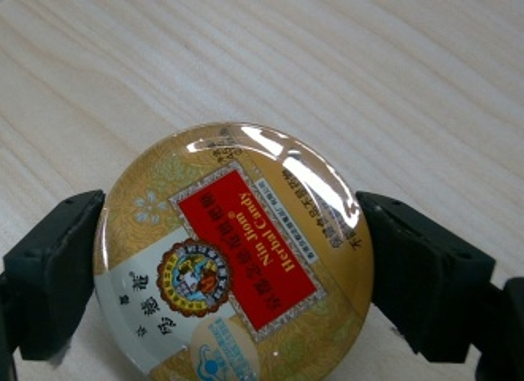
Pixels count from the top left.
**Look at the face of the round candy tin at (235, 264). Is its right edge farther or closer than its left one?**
Farther.

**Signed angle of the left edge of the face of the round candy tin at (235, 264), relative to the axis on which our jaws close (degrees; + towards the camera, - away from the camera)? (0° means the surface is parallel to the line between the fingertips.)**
2

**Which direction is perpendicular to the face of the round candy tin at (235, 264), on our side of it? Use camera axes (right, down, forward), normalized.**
(0.23, -0.20, -0.95)

